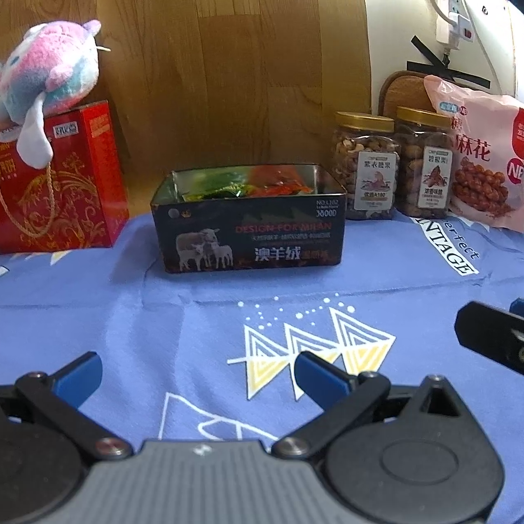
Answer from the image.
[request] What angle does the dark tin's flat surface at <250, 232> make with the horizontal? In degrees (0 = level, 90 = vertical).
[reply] 86°
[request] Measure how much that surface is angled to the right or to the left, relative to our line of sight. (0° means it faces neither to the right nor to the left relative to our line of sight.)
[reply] to the right by 4°
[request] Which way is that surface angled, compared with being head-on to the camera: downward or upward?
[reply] downward
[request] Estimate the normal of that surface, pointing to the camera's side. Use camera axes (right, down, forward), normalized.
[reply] (0.08, 0.53, -0.84)
